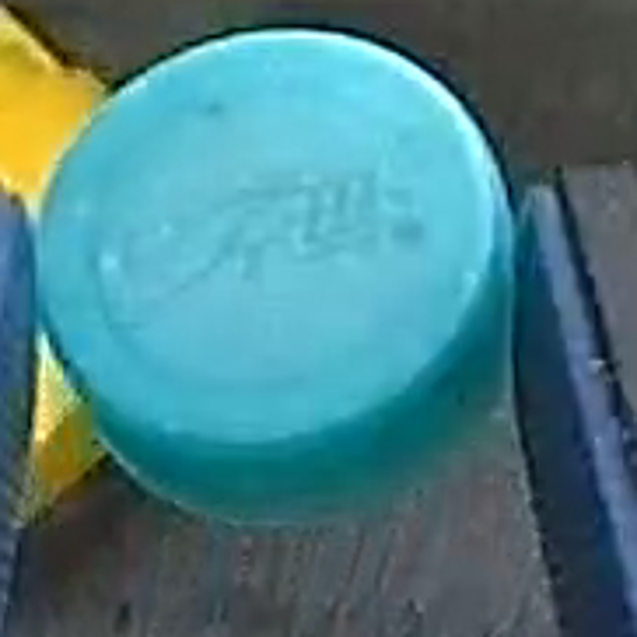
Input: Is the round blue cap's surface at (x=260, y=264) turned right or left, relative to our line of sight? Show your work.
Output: Normal (right, down, forward): [-0.15, -0.34, -0.93]
Result: left
